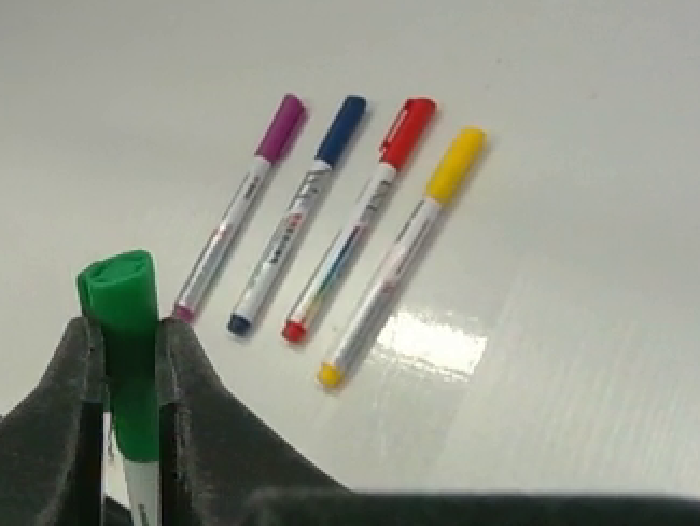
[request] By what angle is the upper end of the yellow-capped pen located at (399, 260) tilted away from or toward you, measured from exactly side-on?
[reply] Away by 19°.
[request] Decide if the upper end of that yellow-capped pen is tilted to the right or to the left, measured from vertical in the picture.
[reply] Right.
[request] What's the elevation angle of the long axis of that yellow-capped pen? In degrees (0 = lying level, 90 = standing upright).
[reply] 1°.
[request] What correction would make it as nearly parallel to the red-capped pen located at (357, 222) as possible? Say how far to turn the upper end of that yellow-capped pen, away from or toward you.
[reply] Turn it away from me by 2°.
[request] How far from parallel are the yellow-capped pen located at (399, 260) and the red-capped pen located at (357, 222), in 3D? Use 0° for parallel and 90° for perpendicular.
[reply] 3°.
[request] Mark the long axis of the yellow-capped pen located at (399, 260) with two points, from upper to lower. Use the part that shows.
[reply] (477, 128) and (324, 387)
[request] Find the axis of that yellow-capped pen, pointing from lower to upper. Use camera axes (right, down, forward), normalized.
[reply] (0.49, -0.83, 0.28)
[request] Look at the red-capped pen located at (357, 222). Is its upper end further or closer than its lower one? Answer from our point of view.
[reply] Further.
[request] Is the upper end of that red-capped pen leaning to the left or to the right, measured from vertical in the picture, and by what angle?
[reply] Right by 29°.
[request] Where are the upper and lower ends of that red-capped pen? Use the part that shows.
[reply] (425, 97) and (291, 343)
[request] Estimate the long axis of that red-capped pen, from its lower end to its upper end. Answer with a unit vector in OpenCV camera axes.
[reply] (0.45, -0.84, 0.31)
